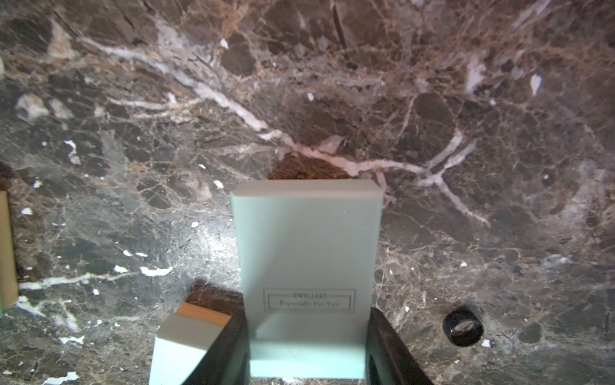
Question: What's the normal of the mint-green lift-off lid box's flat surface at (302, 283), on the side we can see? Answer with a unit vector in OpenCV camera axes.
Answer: [0.00, 0.26, -0.97]

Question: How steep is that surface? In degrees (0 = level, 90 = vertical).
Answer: 2°

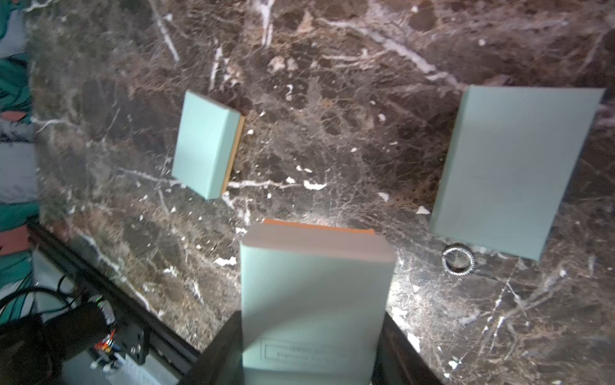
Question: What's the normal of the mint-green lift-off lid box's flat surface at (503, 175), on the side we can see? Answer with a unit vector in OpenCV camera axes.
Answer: [-0.36, 0.13, -0.92]

